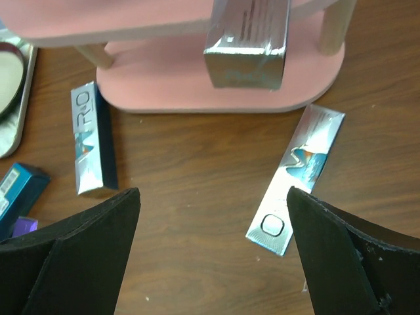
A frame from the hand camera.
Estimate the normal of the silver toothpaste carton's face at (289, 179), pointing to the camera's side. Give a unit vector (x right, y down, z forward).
x=-0.26, y=-0.26, z=-0.93
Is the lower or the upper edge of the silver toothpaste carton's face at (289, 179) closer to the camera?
lower
